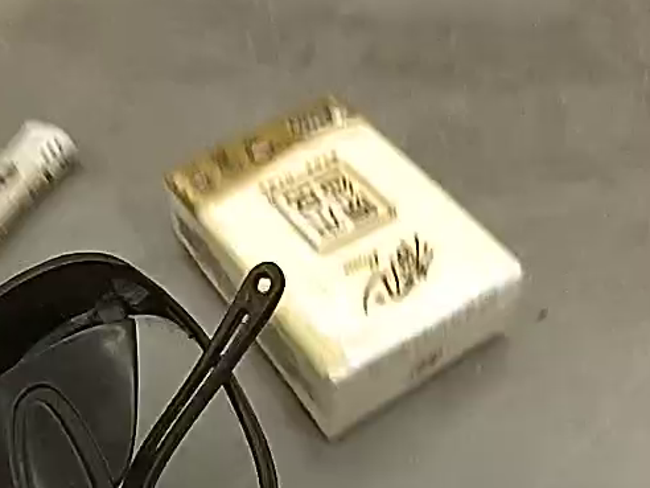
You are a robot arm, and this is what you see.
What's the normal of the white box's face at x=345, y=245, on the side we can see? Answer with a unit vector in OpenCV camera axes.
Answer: (-0.02, -0.67, -0.74)
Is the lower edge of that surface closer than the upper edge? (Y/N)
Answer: Y
